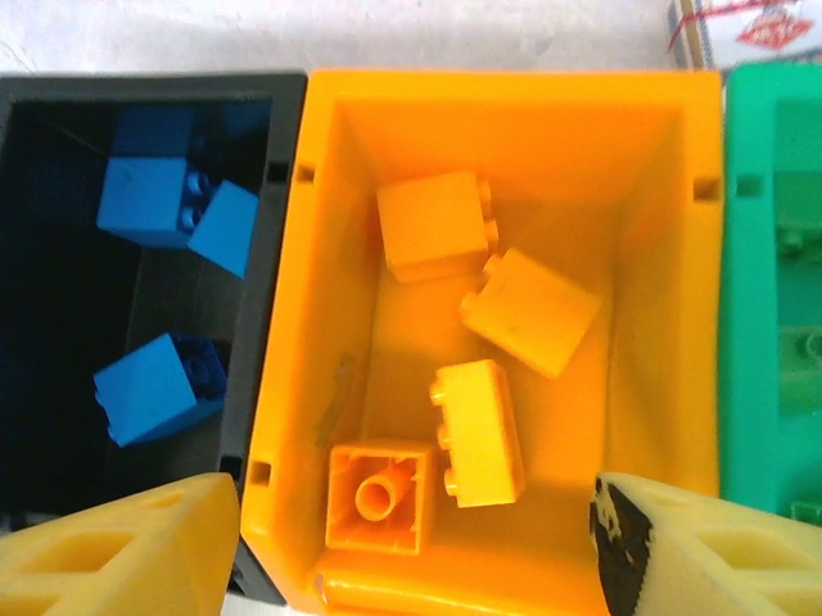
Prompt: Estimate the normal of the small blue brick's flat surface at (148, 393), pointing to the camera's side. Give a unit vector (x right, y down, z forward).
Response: (-0.15, -0.15, -0.98)

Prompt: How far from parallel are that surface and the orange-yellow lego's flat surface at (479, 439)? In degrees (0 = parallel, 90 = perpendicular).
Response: 2 degrees

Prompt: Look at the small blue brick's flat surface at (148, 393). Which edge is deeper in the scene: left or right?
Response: the left edge

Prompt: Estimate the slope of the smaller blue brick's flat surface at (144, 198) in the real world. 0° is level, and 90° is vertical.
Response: 2 degrees

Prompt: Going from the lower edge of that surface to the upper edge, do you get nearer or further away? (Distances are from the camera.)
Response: further away

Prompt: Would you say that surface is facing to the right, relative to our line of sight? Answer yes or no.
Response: no

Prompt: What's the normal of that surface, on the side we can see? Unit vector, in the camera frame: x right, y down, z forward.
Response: (-0.15, -0.13, -0.98)

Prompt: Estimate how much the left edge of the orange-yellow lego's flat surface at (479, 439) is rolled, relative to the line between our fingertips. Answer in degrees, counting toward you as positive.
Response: -6

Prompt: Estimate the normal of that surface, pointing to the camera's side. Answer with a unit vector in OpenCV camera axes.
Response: (-0.11, -0.16, -0.98)

